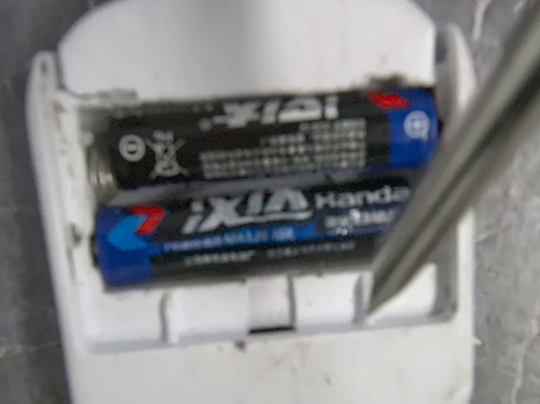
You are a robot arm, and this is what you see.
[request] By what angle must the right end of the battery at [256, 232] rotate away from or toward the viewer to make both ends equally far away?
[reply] turn it toward the viewer by 1 degree
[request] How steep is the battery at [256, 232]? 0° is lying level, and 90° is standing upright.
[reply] 5 degrees
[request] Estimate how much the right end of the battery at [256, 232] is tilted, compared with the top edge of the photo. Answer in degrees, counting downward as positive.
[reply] -8
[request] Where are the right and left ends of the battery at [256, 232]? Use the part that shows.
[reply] [412, 211] and [95, 254]
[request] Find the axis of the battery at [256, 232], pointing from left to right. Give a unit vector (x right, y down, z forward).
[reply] x=0.99, y=-0.12, z=0.05
